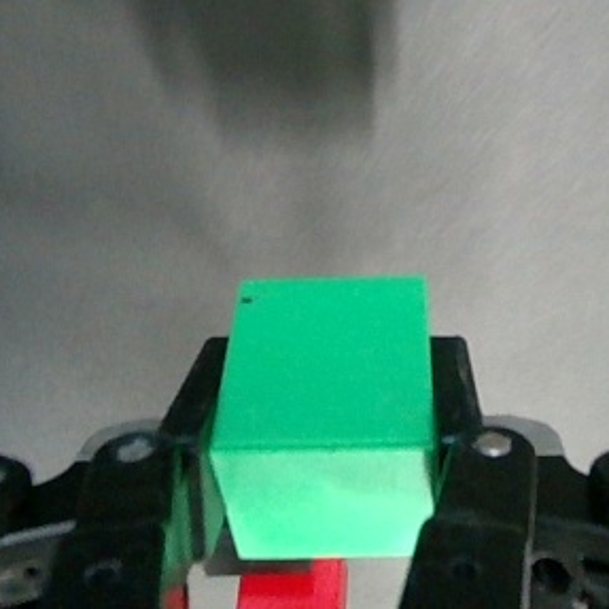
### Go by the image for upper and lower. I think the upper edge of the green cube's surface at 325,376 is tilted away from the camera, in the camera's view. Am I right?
yep

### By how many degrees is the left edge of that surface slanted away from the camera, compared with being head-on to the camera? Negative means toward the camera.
4

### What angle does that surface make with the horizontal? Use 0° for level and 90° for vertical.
85°

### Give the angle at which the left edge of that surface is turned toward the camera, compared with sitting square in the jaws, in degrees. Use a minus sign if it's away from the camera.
1

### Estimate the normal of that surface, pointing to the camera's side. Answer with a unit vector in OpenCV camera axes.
[-0.07, -0.69, -0.72]

